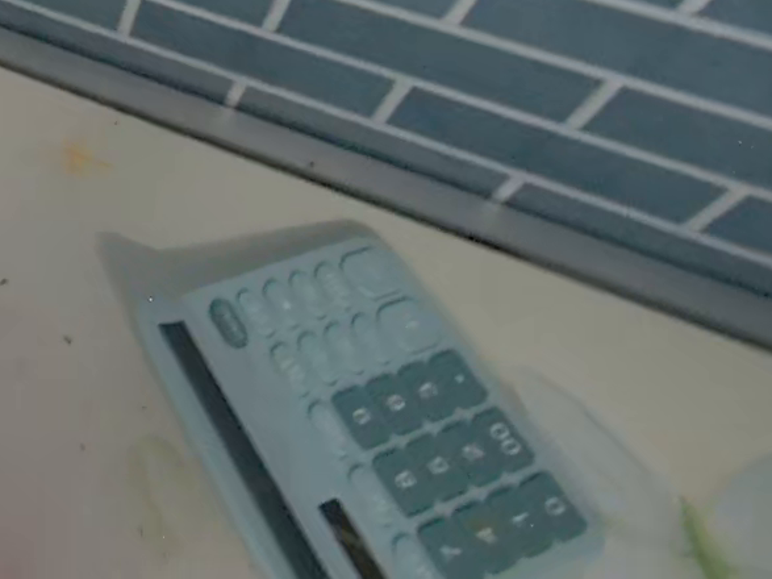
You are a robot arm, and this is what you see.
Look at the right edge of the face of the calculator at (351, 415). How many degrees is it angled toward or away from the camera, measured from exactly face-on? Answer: away by 30°
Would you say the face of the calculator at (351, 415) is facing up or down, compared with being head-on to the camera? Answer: up
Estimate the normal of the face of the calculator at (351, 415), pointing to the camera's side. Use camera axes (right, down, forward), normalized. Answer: x=0.49, y=-0.45, z=-0.75
